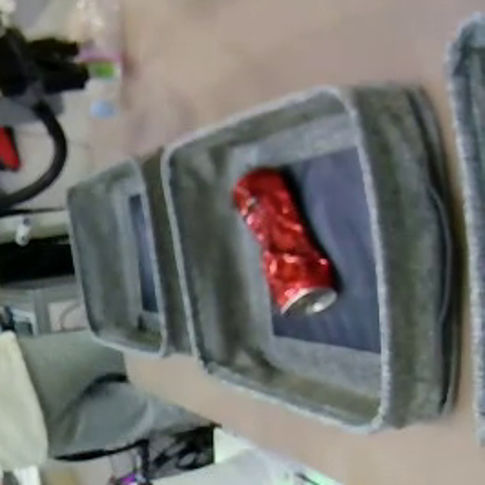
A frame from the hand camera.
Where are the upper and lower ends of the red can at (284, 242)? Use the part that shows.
(249, 173) and (316, 313)
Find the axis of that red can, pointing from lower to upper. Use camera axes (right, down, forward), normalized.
[-0.39, -0.84, 0.38]
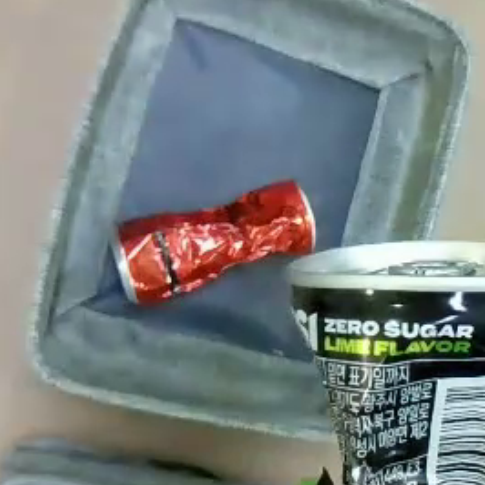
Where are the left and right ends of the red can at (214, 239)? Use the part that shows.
(119, 274) and (310, 207)
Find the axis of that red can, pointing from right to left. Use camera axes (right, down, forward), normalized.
[-0.94, 0.33, -0.14]
